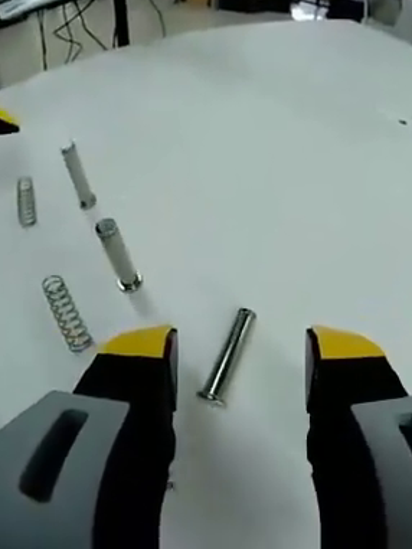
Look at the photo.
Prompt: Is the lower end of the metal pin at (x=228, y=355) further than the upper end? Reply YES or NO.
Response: NO

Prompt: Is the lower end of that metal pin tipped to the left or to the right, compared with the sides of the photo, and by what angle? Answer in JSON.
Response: {"direction": "left", "degrees": 23}

